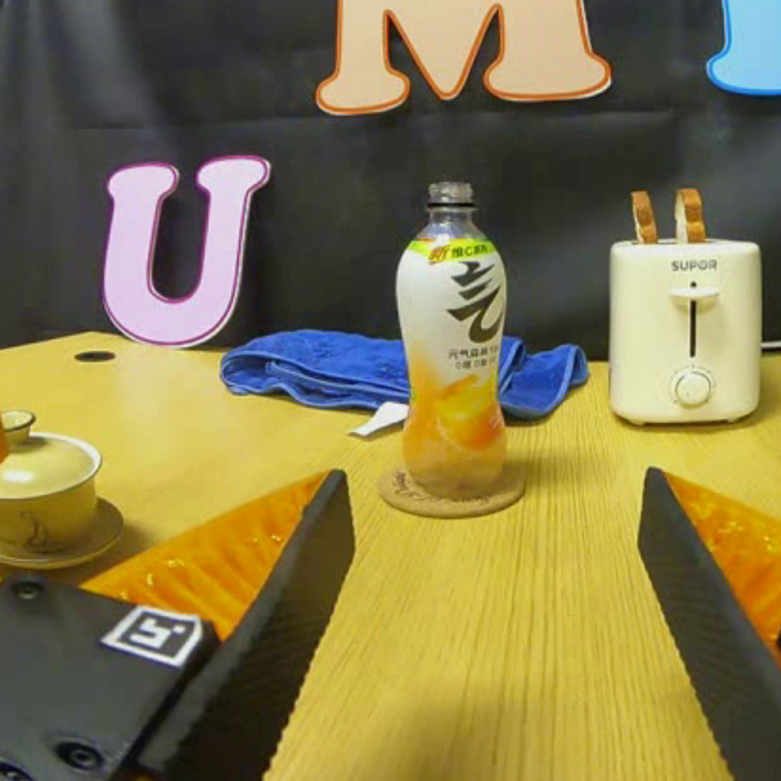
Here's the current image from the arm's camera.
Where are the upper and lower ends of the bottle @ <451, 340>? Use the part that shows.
<448, 182> and <458, 497>
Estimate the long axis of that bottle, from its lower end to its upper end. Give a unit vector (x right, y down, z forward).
(-0.05, -0.92, -0.39)
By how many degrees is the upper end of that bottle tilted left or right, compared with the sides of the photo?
Left by 2°
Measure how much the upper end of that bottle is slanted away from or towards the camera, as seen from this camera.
Towards the camera by 20°
